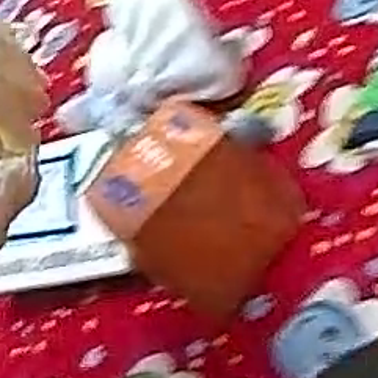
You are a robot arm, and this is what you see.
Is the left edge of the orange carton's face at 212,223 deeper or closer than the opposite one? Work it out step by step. Normal (right, down, forward): [0.39, 0.27, -0.88]
Result: Closer.
